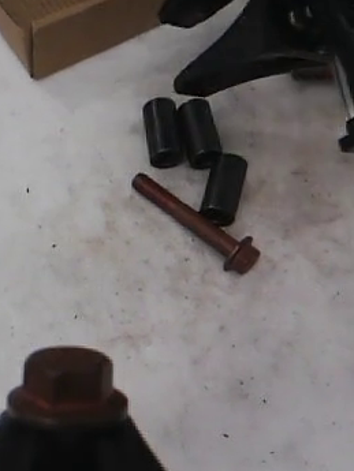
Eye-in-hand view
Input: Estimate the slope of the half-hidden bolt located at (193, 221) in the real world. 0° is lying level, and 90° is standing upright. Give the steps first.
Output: Ends: left (133, 178); right (254, 265)
Axis, right to left (right, down, forward): [-0.76, -0.57, 0.32]
Up: [0.14, -0.48, -0.87]
Result: 6°.
